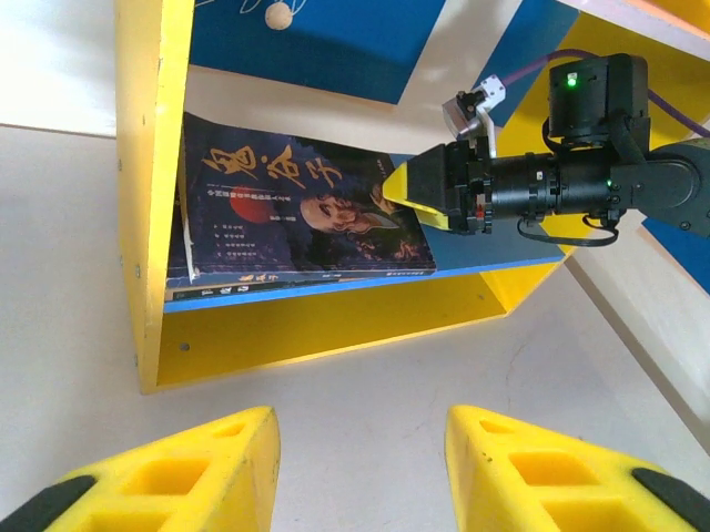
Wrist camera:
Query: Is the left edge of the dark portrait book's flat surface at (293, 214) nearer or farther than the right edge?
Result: nearer
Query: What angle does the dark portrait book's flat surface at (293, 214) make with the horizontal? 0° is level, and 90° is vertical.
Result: 10 degrees
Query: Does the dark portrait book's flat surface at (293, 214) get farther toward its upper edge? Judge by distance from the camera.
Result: yes
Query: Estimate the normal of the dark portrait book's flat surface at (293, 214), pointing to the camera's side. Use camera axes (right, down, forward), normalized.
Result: [0.41, -0.50, -0.76]
